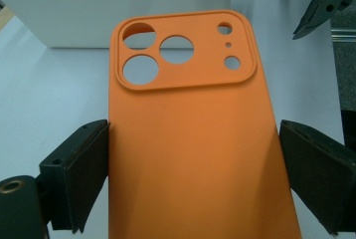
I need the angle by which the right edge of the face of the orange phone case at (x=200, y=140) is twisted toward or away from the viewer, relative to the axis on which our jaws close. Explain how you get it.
Normal (right, down, forward): [0.01, -0.30, -0.95]
Line between the fingertips: [1.00, 0.00, 0.04]
Result: 1 deg toward
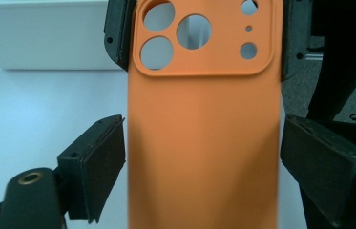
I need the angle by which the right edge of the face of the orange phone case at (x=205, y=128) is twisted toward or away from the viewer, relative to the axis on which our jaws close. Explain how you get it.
Normal (right, down, forward): [-0.14, 0.04, -0.99]
Line between the fingertips: [1.00, 0.00, -0.01]
Result: 8 deg toward
